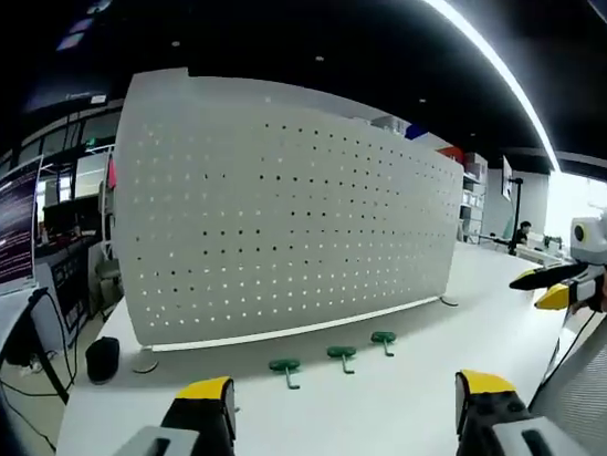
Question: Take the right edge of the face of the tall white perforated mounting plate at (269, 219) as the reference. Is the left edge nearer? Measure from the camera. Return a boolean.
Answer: true

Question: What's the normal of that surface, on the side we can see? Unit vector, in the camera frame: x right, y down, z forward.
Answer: x=0.37, y=0.14, z=-0.92

